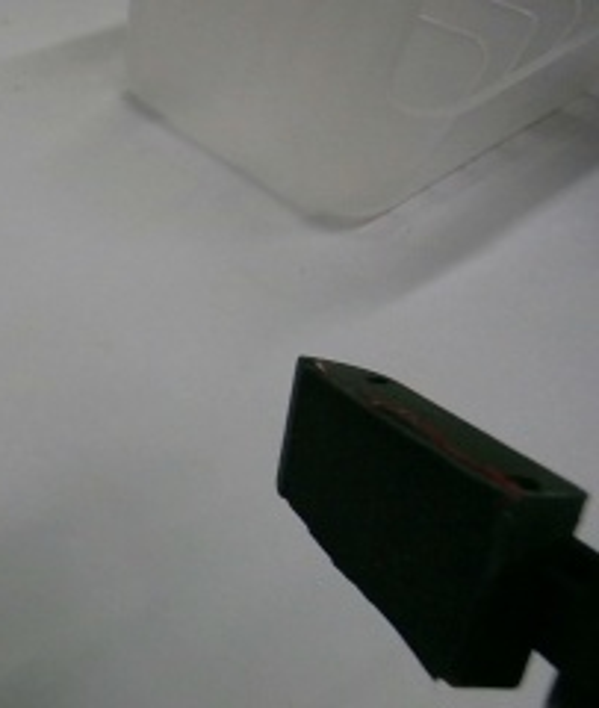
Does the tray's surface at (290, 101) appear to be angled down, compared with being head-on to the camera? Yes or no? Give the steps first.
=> Normal (right, down, forward): x=-0.62, y=0.52, z=-0.59
Result: yes
